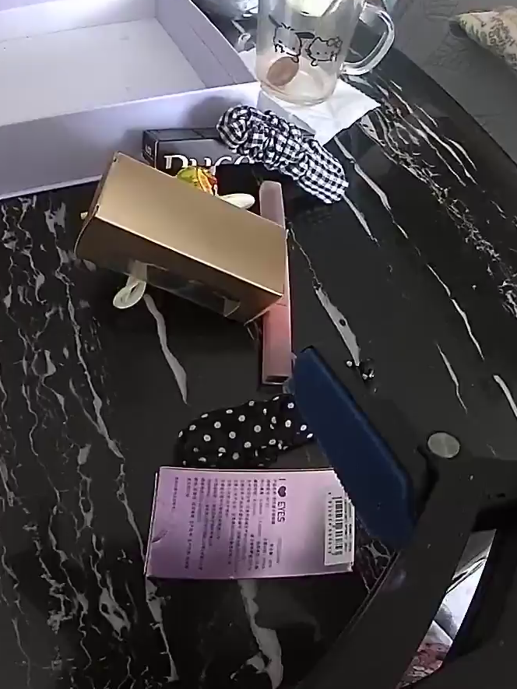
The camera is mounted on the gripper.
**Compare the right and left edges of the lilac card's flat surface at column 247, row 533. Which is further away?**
The right edge.

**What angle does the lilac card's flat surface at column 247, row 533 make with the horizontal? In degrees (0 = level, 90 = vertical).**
1 deg.

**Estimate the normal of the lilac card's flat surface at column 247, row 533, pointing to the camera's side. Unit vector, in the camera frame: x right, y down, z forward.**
[0.20, -0.42, -0.88]

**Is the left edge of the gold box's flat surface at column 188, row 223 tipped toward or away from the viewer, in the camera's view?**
Toward the viewer.

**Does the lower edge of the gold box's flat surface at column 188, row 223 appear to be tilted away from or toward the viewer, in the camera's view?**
Toward the viewer.

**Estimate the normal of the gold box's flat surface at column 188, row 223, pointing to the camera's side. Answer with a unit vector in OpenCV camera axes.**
[0.55, -0.34, -0.76]

